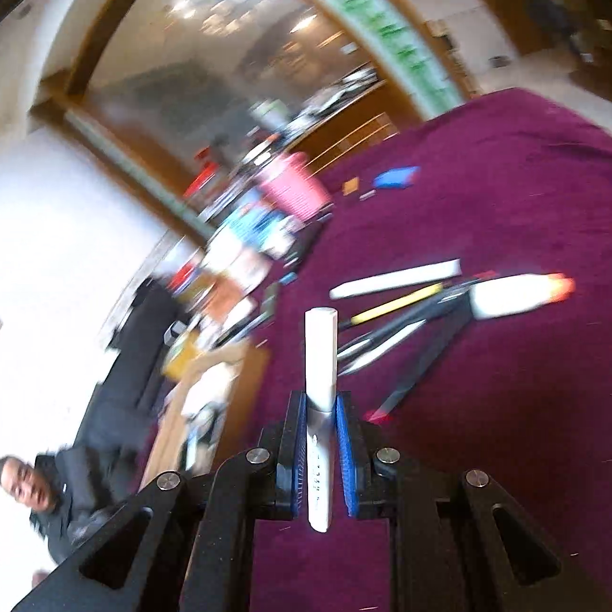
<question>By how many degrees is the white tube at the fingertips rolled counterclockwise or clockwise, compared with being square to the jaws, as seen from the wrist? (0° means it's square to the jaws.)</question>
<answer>0°.</answer>
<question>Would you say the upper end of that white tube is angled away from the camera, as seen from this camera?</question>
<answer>No.</answer>
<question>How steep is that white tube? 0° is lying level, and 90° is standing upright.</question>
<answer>40°.</answer>
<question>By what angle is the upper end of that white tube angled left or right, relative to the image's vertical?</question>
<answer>0°.</answer>
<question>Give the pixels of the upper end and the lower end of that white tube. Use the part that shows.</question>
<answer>(321, 307) and (320, 532)</answer>
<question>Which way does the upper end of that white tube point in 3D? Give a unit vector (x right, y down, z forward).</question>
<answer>x=-0.01, y=-0.99, z=-0.13</answer>
